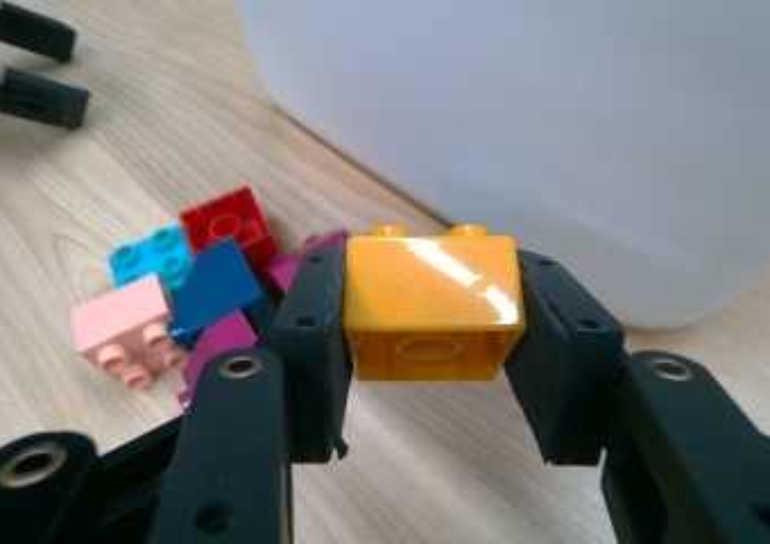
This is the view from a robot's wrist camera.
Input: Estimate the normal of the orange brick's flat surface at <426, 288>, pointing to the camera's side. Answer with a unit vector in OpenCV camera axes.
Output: x=-0.07, y=-0.48, z=-0.88
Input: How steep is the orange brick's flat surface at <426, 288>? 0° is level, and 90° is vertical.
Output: 6 degrees
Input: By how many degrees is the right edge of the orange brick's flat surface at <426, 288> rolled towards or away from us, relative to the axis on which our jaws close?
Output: towards by 4 degrees
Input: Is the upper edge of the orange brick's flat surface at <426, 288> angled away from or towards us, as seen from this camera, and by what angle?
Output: away by 27 degrees
